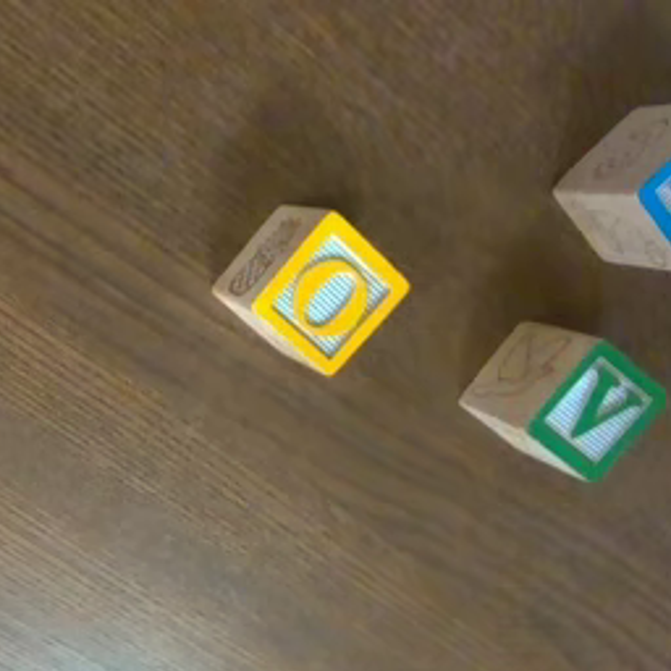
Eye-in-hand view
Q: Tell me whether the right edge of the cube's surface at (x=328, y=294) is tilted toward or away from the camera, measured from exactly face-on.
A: away
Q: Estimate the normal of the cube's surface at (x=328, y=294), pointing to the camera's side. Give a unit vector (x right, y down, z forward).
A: [0.43, 0.19, -0.88]
